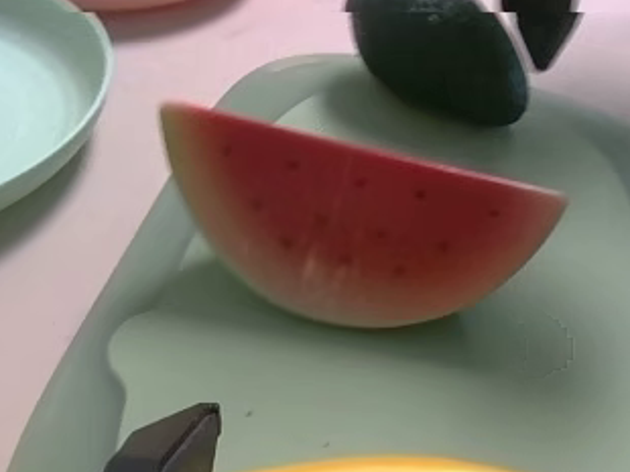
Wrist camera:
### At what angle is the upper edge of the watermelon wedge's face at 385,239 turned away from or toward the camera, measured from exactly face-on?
toward by 21 degrees

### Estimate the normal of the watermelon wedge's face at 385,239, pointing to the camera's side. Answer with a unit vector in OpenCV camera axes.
x=-0.18, y=0.36, z=-0.92

